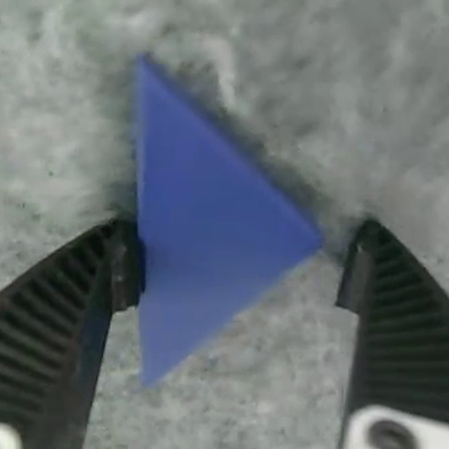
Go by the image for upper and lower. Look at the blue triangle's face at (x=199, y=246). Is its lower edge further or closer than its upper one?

further

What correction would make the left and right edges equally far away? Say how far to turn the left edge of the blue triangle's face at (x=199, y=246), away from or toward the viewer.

turn it 1° away from the viewer

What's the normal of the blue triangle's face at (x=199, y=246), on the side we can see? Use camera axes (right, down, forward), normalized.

[0.06, 0.52, -0.85]

